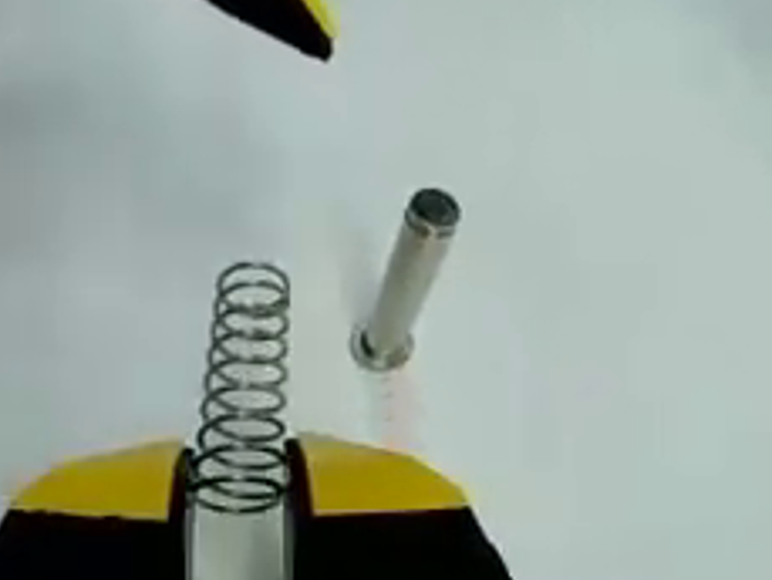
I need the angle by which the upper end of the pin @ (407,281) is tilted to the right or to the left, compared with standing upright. 0 degrees
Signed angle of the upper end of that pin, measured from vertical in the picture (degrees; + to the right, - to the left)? 22
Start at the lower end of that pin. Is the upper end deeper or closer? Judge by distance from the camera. Closer
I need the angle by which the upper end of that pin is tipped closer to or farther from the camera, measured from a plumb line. Closer to the camera by 1 degree
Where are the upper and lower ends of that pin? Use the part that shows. (443,190) and (370,371)
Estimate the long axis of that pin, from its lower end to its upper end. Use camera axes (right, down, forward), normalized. (0.20, -0.56, -0.81)
